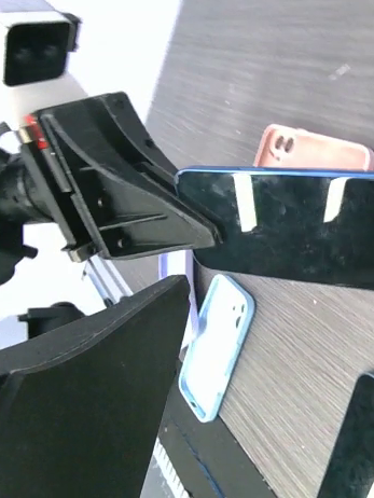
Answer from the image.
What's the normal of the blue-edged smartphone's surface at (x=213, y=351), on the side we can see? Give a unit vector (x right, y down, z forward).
[-0.87, -0.12, -0.48]

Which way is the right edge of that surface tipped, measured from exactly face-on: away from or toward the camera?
Toward.

